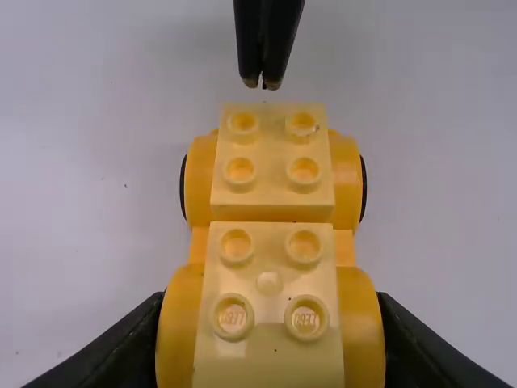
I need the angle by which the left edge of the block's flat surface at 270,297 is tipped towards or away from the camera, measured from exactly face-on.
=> away from the camera by 1°
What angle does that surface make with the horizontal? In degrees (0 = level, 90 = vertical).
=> 3°
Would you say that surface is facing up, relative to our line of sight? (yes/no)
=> yes
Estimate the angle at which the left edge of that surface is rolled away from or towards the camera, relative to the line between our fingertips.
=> away from the camera by 2°
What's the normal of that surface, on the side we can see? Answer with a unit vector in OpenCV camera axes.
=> (-0.05, -0.45, -0.89)
